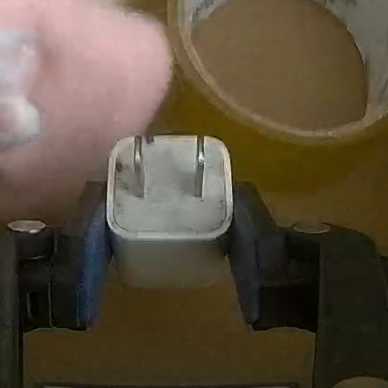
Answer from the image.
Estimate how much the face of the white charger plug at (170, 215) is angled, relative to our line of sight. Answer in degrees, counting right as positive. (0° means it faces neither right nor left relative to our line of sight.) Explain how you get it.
Normal (right, down, forward): (-0.05, -0.55, -0.84)
Result: -5

